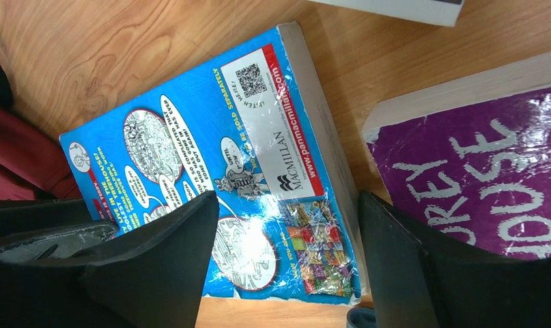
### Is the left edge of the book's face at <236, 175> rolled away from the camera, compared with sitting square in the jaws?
Yep

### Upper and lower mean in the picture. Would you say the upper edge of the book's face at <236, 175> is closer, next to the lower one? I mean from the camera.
Yep

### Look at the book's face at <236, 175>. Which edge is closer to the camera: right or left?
The right edge

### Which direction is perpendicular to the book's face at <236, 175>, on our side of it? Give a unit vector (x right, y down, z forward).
[-0.46, 0.35, -0.82]

